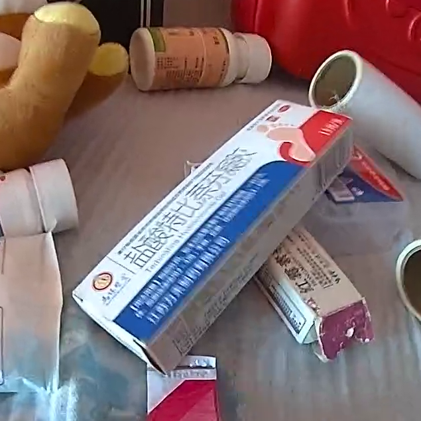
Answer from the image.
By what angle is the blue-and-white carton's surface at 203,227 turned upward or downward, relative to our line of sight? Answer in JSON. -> {"direction": "up", "degrees": 39}
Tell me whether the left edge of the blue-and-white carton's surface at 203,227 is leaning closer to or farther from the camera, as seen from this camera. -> Farther
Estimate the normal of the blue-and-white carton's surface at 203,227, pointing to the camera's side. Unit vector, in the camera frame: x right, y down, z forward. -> [-0.16, -0.65, -0.74]
